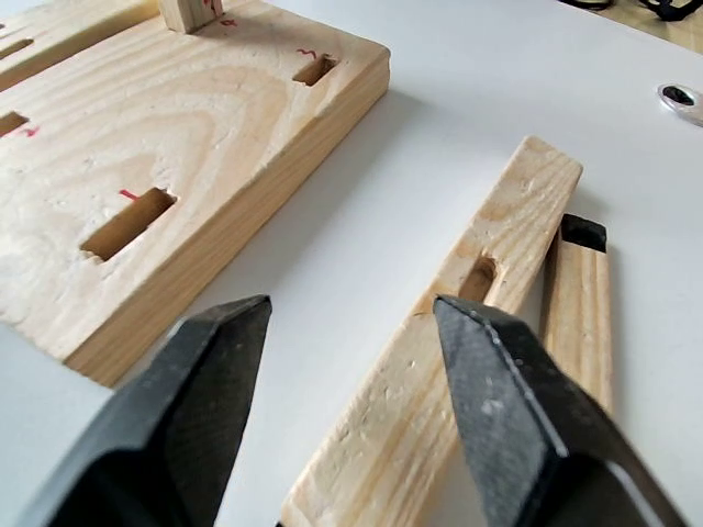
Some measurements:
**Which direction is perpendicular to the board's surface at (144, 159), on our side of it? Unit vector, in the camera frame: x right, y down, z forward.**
[0.06, -0.53, -0.84]

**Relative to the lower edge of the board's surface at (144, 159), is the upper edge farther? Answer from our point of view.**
Yep

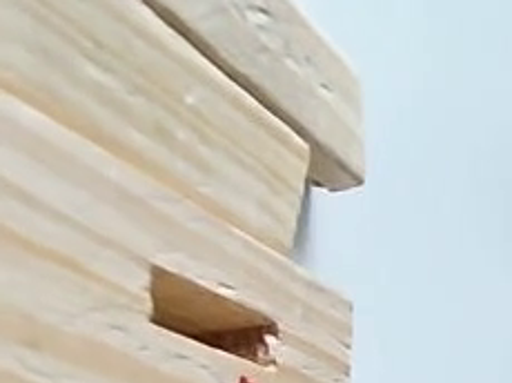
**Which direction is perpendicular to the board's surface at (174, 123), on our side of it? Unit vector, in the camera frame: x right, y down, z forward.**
[0.79, -0.17, -0.59]

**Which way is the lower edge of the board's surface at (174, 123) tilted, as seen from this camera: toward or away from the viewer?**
Toward

